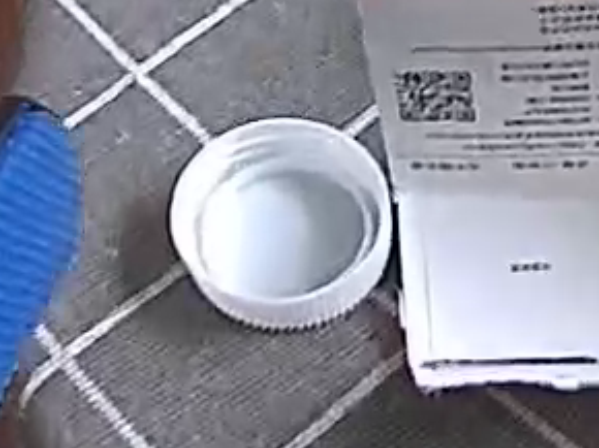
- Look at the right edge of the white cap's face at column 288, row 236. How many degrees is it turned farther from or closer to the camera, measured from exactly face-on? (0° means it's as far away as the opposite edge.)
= 8° closer to the camera.
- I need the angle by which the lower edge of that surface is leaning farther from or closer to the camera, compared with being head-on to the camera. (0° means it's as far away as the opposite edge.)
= 31° closer to the camera.
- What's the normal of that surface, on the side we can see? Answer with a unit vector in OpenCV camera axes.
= [-0.11, -0.52, -0.85]
